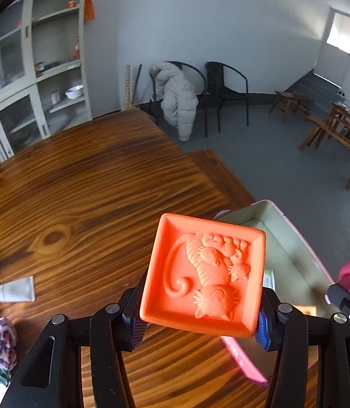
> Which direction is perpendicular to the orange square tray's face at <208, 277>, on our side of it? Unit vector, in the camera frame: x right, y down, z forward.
x=-0.07, y=-0.48, z=-0.87
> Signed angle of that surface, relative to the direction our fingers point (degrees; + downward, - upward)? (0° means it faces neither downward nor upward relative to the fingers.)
-39
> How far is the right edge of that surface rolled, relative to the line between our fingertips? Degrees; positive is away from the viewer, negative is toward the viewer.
1
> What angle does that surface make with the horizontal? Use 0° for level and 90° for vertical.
12 degrees
